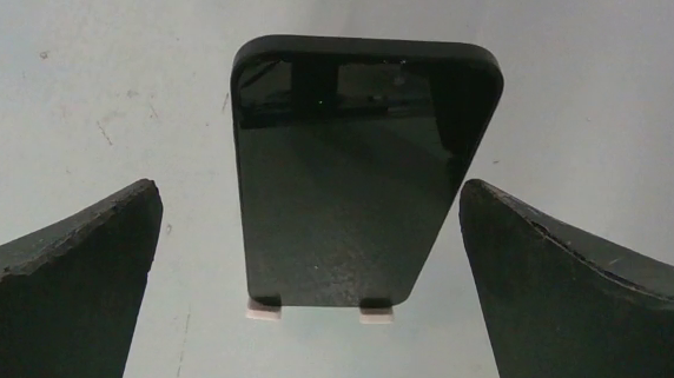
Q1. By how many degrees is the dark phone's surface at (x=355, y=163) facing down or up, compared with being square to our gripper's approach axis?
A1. Up by 3°

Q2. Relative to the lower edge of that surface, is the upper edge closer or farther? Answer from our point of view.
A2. Closer

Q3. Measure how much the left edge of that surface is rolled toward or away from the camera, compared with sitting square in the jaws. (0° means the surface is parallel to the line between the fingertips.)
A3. 0°

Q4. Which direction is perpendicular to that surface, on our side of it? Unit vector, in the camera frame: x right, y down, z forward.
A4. x=0.03, y=0.81, z=-0.58

